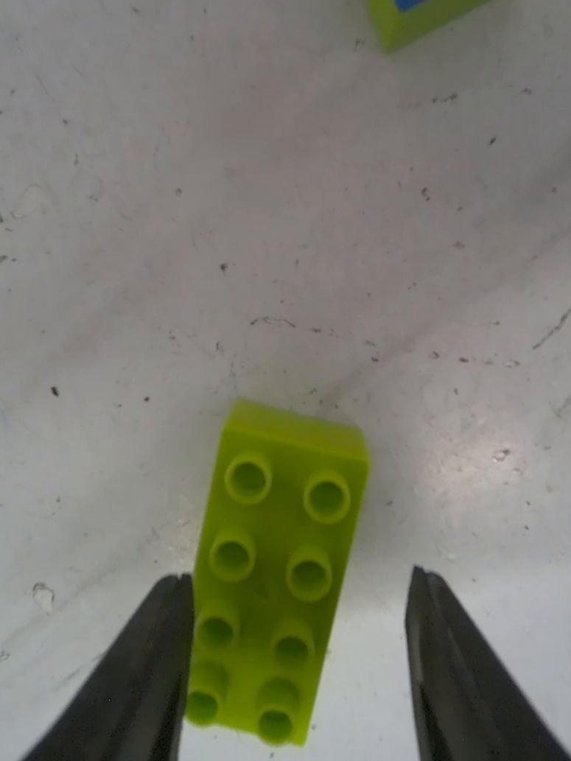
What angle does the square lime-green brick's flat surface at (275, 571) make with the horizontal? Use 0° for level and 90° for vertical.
5°
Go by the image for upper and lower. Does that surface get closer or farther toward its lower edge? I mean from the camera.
farther
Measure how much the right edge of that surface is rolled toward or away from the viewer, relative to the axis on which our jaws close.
toward the viewer by 1°
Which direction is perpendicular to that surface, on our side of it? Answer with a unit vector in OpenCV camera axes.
[-0.05, 0.15, -0.99]
